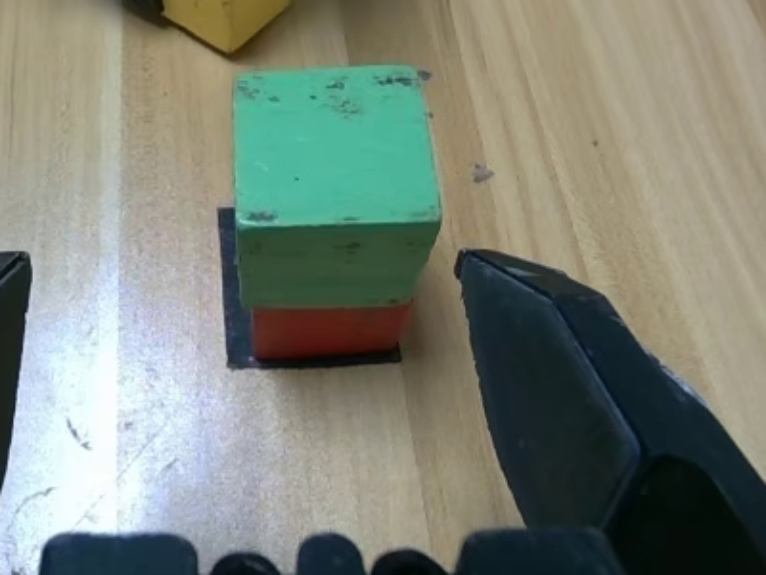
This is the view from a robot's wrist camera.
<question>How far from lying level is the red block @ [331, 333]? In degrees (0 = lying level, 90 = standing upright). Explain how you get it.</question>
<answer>Ends: right [413, 328]; left [252, 338]
Axis, left to right (right, down, forward): x=0.98, y=-0.07, z=0.18
Up: x=0.15, y=-0.44, z=-0.88
Result: 1°.</answer>
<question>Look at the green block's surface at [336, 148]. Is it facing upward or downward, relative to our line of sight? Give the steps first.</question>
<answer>Normal (right, down, forward): x=0.15, y=-0.44, z=-0.89
Result: Upward.</answer>
